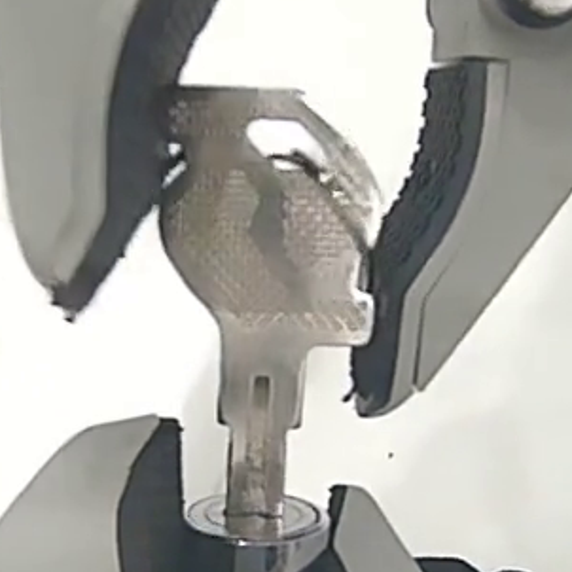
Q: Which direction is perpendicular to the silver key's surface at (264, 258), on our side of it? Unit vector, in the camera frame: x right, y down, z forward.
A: [0.05, 0.24, -0.97]
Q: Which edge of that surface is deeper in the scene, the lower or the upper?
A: Lower
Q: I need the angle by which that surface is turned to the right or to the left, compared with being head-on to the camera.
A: 2 deg right
